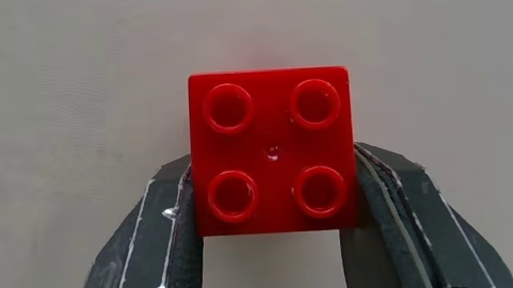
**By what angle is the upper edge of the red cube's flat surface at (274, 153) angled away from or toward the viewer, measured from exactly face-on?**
1 deg away

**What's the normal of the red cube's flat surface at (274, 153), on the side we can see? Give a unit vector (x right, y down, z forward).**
[-0.02, -0.03, -1.00]

